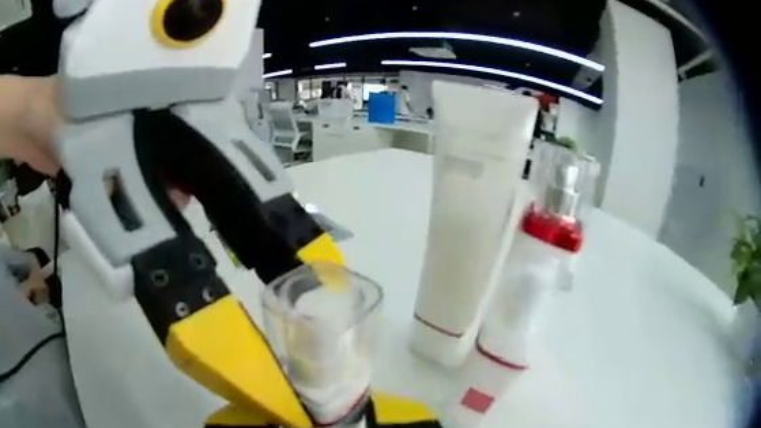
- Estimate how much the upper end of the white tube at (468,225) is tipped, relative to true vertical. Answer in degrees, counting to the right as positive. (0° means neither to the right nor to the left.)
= -1
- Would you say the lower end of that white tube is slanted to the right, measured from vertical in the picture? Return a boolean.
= False
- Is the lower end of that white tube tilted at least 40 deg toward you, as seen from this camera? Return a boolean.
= False
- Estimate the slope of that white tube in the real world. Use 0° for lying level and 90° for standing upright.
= 86 deg
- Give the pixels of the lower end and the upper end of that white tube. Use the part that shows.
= (431,360) and (483,86)
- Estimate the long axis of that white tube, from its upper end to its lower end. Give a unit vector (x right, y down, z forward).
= [-0.08, 0.95, 0.30]
